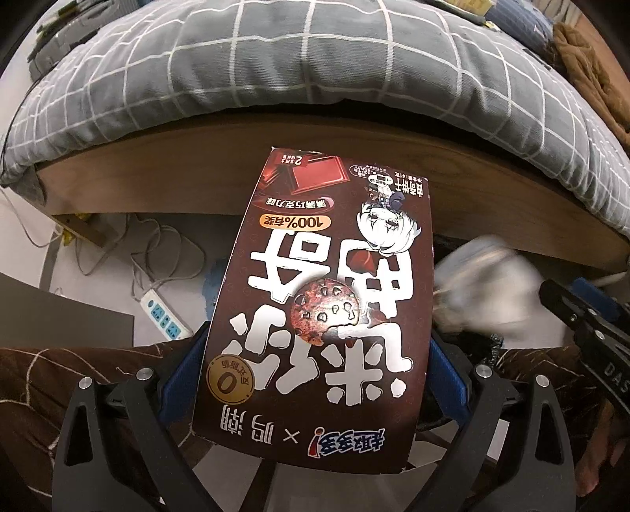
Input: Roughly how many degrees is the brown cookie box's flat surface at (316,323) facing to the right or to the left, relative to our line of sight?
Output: Right by 4°
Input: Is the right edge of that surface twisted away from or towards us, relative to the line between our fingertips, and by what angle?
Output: Away by 2°
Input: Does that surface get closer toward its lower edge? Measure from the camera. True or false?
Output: True
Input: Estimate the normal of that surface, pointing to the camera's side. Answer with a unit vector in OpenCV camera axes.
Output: x=0.06, y=-0.42, z=-0.90
